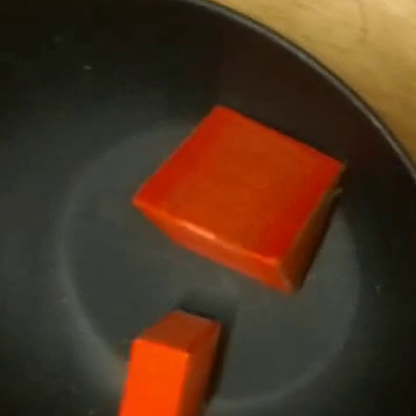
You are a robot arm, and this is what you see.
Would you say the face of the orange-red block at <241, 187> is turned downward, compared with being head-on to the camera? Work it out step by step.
Normal (right, down, forward): (0.10, -0.64, -0.76)
Result: nope
